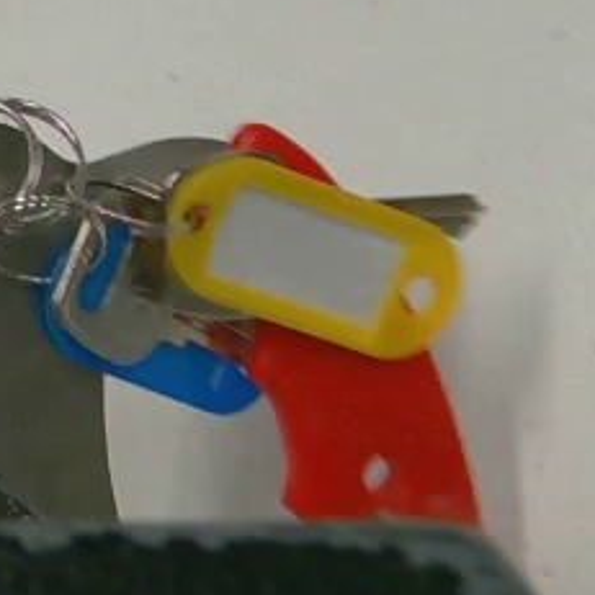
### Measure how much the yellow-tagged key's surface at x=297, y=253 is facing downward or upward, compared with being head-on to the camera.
5° down.

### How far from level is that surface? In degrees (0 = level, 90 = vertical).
58°.

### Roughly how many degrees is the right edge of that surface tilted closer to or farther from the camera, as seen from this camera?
29° farther.

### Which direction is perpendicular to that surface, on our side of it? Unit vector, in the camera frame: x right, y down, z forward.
[0.48, 0.11, -0.87]

